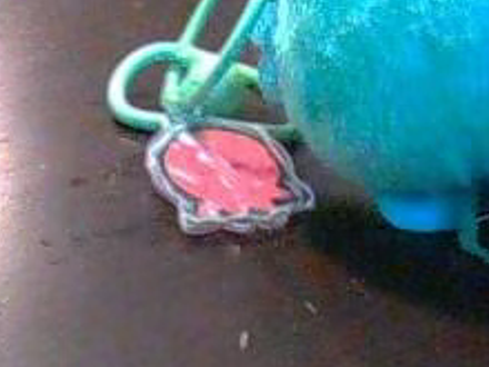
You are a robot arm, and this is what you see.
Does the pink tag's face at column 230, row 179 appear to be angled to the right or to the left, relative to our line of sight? Right.
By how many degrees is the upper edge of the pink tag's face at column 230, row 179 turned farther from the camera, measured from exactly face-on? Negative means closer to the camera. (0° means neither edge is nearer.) 53
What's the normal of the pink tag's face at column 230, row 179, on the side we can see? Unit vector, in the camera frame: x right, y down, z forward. [0.17, -0.78, -0.60]
